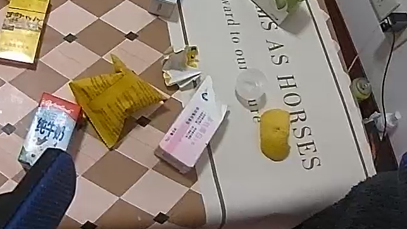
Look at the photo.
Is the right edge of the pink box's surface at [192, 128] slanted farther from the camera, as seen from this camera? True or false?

True

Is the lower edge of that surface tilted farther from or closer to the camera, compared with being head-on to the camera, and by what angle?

Closer by 18°

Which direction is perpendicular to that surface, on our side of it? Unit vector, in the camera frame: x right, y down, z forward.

(0.27, -0.34, -0.90)

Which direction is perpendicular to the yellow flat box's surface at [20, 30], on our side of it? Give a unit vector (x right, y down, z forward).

(0.26, -0.33, -0.91)

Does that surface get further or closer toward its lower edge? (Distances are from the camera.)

Closer

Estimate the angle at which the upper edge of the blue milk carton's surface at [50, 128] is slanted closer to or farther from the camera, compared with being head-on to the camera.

Farther by 19°

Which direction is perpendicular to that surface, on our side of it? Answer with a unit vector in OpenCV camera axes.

(0.27, -0.36, -0.89)

